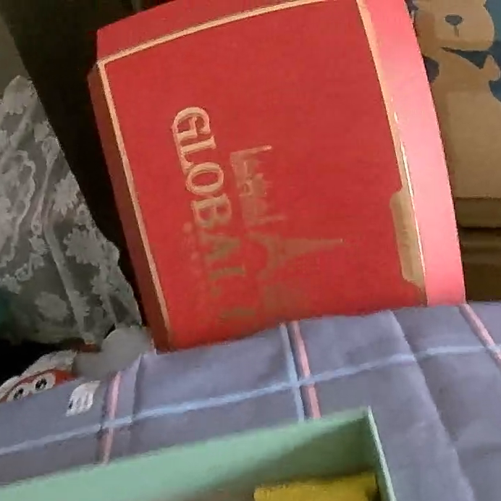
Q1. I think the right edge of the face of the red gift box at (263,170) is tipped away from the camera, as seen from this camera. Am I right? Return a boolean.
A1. False

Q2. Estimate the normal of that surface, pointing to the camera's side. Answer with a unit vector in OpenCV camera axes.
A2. x=-0.22, y=0.14, z=-0.97

